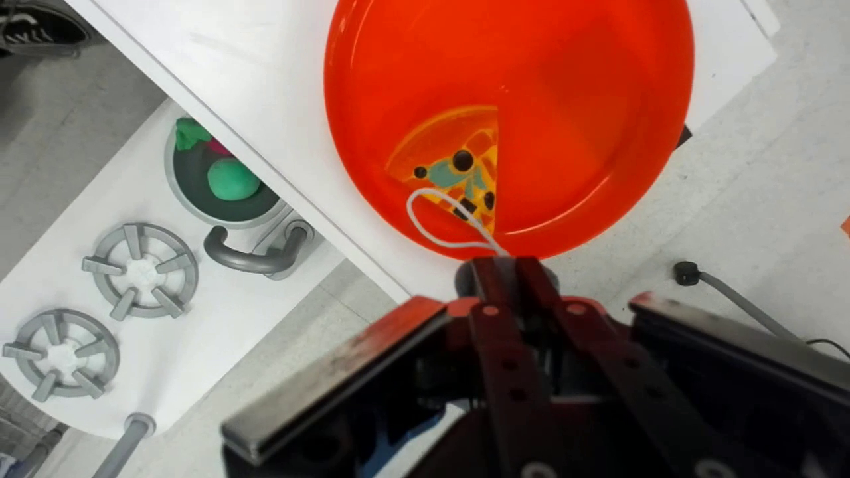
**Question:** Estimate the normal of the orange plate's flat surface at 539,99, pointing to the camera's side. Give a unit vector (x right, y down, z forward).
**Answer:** x=0.03, y=0.24, z=-0.97

